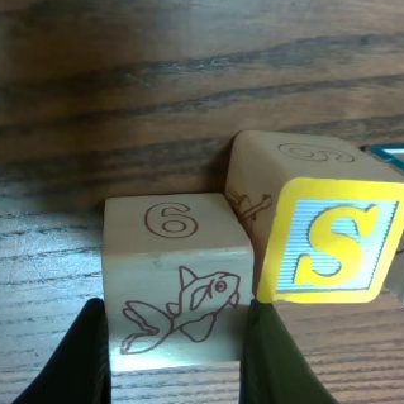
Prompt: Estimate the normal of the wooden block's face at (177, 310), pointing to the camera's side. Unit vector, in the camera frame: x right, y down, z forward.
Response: x=0.11, y=0.34, z=-0.93

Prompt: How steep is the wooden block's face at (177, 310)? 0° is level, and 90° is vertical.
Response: 9°

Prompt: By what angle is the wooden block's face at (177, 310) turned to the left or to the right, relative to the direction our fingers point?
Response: to the right by 2°

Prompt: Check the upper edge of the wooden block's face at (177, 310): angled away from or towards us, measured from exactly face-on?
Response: towards us

